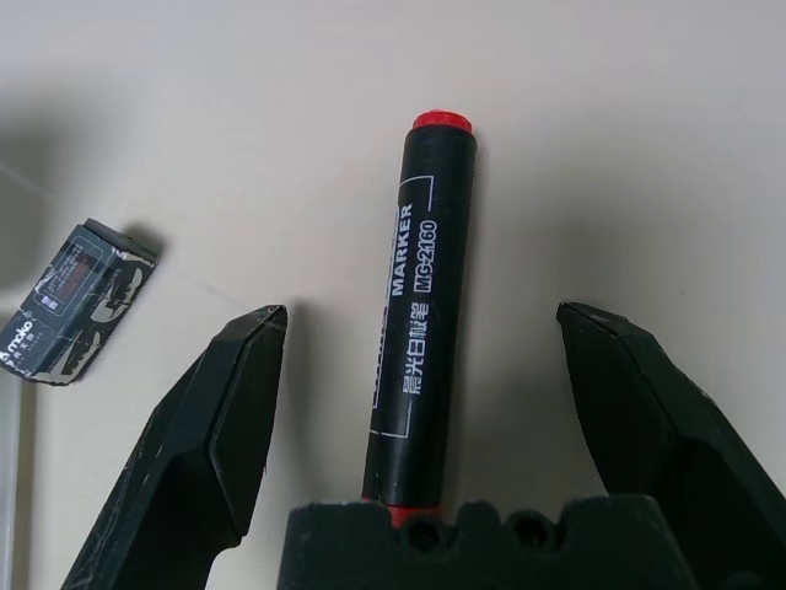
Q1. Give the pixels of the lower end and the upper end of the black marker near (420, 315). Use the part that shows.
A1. (399, 526) and (440, 110)

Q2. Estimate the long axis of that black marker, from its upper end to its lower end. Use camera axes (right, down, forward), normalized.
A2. (-0.11, 0.98, -0.16)

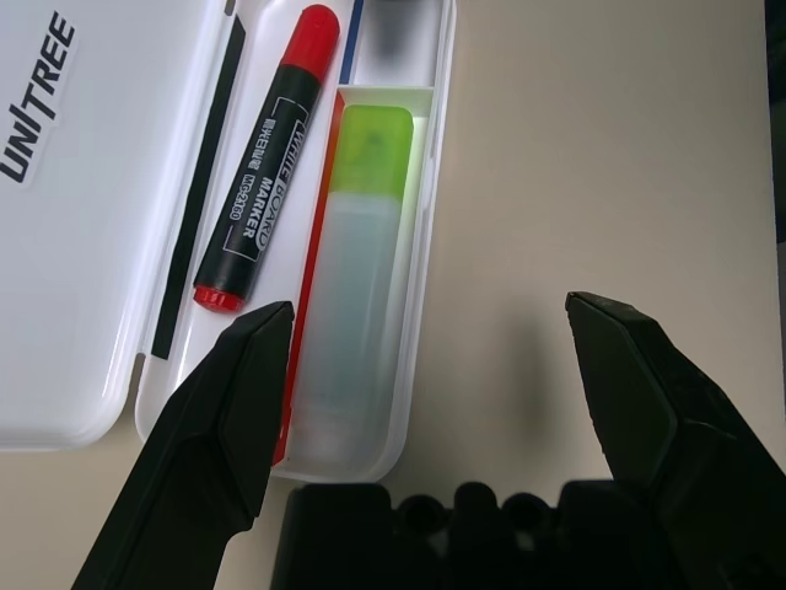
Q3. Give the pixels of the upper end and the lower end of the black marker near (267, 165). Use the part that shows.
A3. (325, 7) and (214, 310)

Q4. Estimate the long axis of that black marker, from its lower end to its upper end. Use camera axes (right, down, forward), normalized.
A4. (0.25, -0.94, 0.25)

